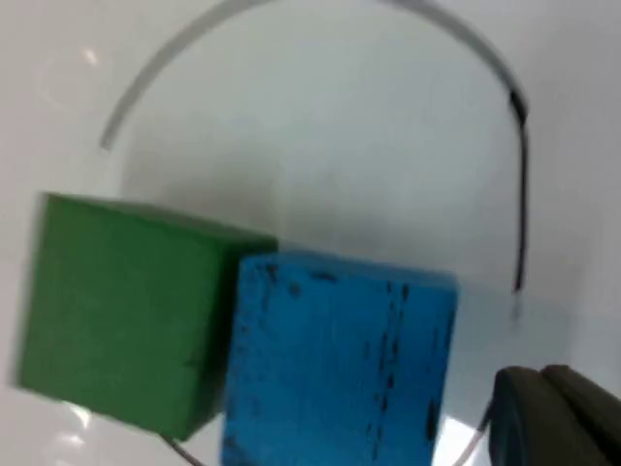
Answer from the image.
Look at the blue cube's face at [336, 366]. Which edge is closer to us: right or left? The right edge
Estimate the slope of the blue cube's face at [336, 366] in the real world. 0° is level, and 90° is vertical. 2 degrees
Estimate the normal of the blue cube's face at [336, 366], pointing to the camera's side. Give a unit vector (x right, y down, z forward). (-0.21, 0.07, -0.97)
